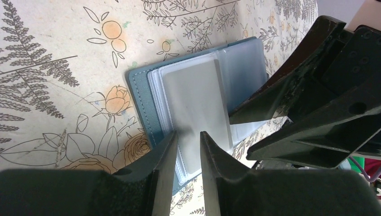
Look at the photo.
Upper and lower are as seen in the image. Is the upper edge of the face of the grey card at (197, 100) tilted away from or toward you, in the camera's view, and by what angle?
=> Away by 4°.
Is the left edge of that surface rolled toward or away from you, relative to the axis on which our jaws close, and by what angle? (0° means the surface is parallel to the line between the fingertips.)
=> Toward by 44°.
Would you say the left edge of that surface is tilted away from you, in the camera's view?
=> No.
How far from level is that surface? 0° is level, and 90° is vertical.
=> 3°.
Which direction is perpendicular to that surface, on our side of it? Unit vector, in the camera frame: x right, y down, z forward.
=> x=0.69, y=-0.02, z=-0.72
